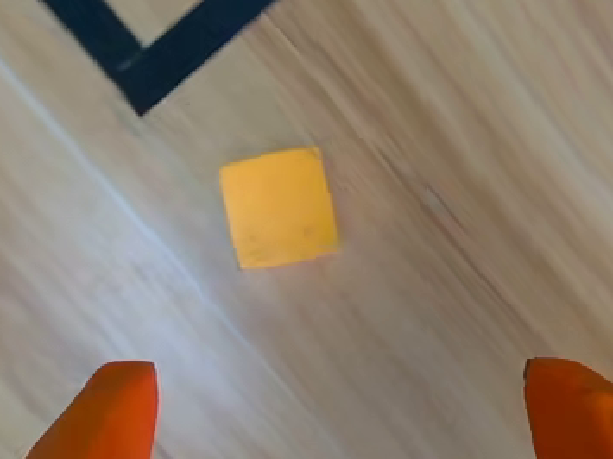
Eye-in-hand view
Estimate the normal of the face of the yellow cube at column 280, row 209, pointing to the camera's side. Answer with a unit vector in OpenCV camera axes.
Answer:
x=0.04, y=-0.01, z=-1.00
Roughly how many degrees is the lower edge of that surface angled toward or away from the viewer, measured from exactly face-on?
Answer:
toward by 2°
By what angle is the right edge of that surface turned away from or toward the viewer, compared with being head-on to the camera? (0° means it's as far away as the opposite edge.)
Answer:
0°
